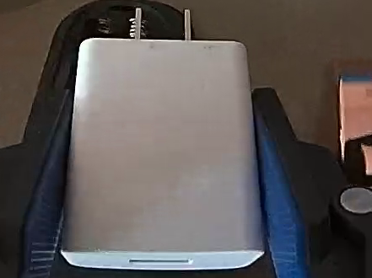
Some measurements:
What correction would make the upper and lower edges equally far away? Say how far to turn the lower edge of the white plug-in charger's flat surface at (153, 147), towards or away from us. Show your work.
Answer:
Normal (right, down, forward): (0.03, -0.39, -0.92)
Result: Turn it away from us by 22 degrees
